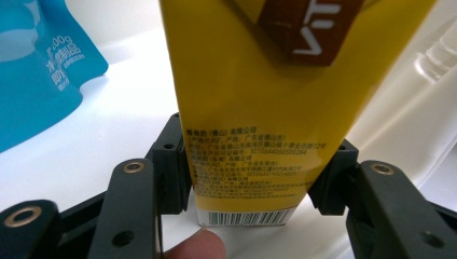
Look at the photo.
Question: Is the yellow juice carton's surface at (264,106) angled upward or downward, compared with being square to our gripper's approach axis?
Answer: down

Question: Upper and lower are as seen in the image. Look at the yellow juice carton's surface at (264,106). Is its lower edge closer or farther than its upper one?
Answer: farther

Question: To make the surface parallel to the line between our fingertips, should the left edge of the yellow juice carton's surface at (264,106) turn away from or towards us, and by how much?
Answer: turn it towards us by 1°

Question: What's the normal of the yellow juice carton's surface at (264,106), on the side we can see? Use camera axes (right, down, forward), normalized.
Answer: [-0.01, 0.73, -0.69]

